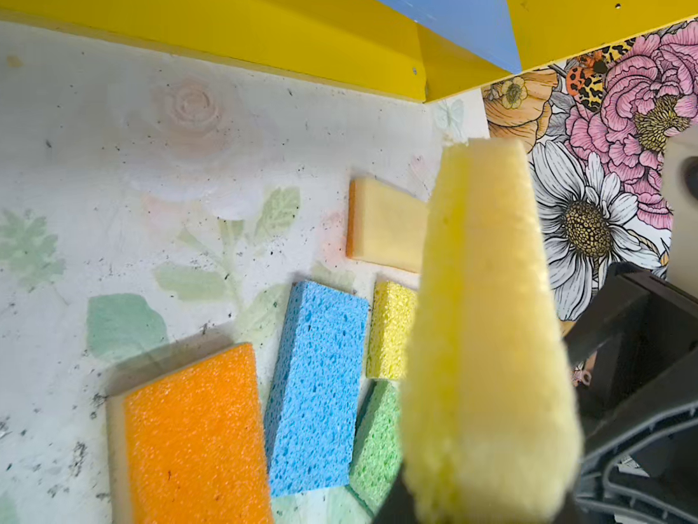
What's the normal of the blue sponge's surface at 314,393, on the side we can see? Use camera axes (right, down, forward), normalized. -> [0.76, -0.09, -0.64]
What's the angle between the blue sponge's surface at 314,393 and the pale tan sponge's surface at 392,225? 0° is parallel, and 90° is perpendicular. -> 2 degrees
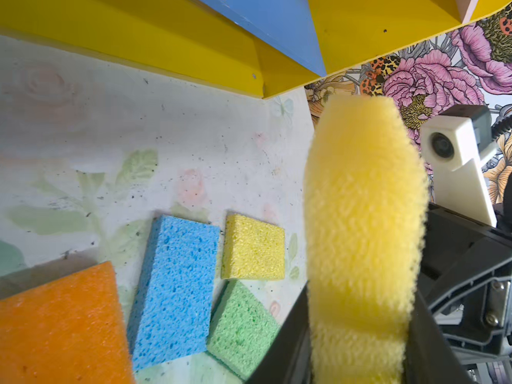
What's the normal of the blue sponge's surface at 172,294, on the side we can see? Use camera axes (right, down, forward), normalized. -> [0.79, -0.20, -0.58]
